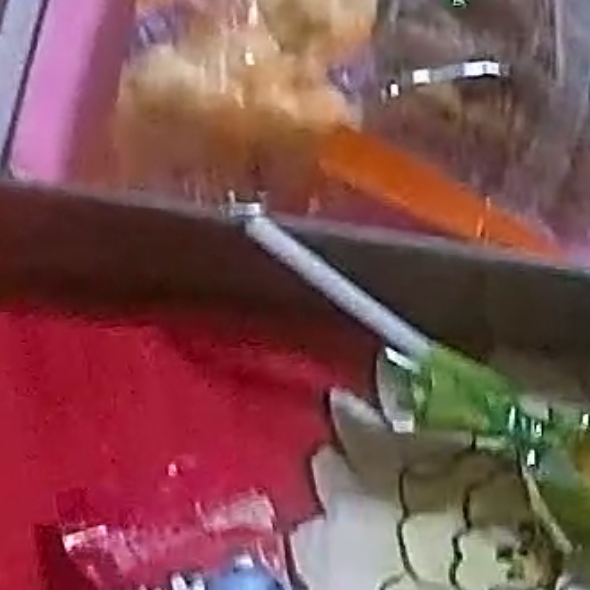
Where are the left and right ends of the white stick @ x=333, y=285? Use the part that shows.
x=239, y=214 and x=428, y=356
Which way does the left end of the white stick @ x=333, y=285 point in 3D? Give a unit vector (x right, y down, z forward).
(-0.79, -0.59, -0.18)
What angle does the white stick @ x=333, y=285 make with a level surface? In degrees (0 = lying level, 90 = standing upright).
18°
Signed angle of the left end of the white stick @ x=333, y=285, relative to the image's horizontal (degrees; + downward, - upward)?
-37
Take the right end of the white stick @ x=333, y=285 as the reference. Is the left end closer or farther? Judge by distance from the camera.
Closer
